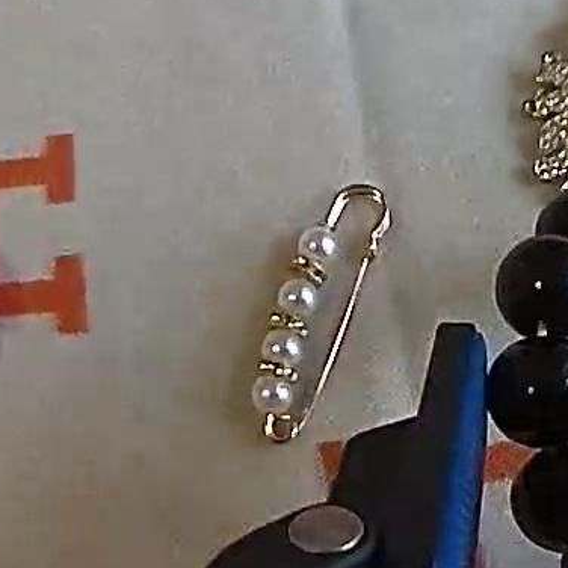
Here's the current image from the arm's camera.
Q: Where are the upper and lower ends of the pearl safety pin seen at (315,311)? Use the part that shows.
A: (367,182) and (264,439)
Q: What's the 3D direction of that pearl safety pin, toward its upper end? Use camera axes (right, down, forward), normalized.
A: [0.38, -0.88, 0.30]
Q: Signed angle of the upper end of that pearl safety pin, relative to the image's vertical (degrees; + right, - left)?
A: 22
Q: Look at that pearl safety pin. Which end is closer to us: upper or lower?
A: Lower
